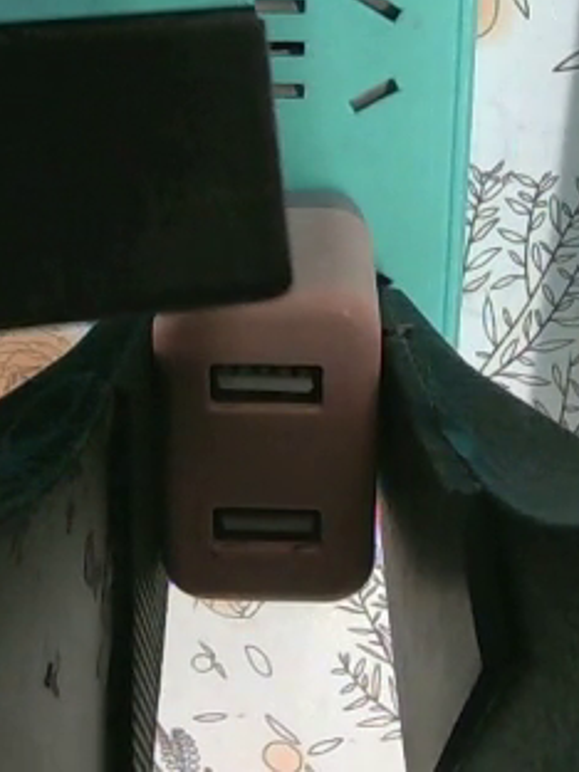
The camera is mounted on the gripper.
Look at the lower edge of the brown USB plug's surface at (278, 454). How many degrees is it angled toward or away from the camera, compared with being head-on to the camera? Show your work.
Normal (right, down, forward): (0.00, 0.41, -0.91)
Result: away from the camera by 28 degrees
